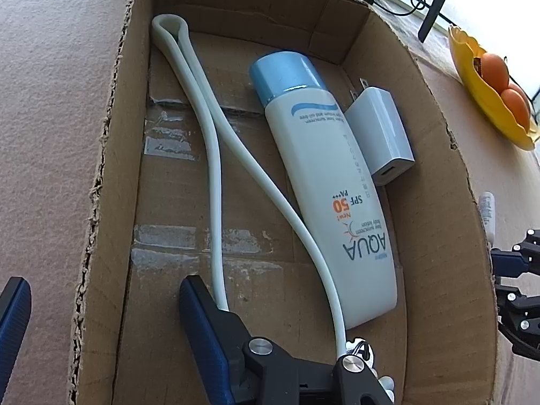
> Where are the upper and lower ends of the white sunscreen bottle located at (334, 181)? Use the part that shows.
(269, 53) and (372, 320)
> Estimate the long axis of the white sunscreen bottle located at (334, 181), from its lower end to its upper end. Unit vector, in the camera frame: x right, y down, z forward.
(-0.31, -0.91, 0.26)
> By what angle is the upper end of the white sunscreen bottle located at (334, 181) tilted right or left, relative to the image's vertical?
21° left
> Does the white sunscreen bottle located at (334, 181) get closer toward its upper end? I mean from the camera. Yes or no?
no
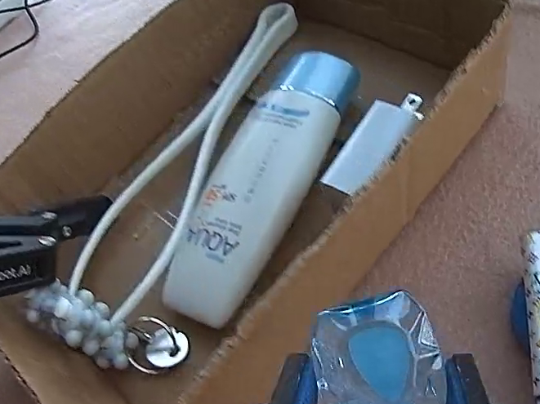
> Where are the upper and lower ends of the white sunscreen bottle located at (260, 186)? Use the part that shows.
(338, 57) and (190, 319)
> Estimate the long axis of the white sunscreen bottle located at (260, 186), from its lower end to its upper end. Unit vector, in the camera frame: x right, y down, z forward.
(0.46, -0.84, 0.29)
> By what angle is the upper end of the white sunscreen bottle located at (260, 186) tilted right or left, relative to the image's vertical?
29° right
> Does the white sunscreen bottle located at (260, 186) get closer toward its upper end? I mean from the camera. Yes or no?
no
